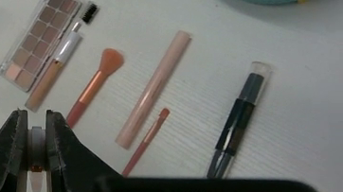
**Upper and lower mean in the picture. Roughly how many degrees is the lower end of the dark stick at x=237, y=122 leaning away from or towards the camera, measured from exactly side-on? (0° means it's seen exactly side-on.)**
towards the camera by 8°

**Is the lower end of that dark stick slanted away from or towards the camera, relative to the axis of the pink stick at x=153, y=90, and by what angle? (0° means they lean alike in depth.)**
0°

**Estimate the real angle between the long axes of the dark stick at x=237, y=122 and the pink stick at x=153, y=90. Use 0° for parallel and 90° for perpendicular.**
6°

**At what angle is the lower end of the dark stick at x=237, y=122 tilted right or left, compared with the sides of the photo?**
left by 23°

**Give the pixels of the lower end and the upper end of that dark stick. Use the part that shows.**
x=212, y=179 and x=262, y=63

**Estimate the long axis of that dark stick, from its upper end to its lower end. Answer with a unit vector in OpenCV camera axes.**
[-0.40, 0.91, -0.14]

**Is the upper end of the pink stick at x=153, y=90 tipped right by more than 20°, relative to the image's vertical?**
yes

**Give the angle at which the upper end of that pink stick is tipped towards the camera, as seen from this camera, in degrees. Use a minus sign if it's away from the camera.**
-6

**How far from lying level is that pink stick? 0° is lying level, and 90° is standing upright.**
0°

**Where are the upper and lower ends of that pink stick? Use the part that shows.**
x=186, y=32 and x=120, y=146

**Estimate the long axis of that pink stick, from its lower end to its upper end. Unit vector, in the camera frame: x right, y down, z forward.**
[0.49, -0.87, 0.12]

